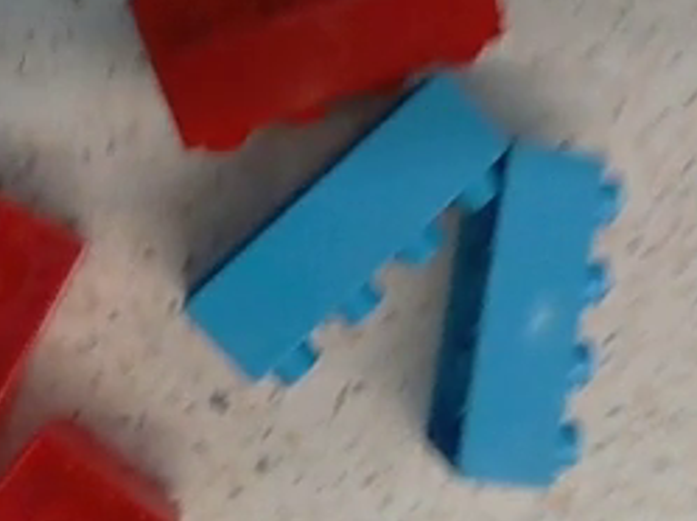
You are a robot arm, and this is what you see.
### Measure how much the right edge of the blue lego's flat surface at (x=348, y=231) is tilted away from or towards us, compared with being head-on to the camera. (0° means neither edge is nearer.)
7° away

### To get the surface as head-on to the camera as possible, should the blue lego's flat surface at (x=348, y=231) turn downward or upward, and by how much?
turn it 2° up

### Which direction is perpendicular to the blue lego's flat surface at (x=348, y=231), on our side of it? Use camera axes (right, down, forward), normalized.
(0.12, 0.06, -0.99)

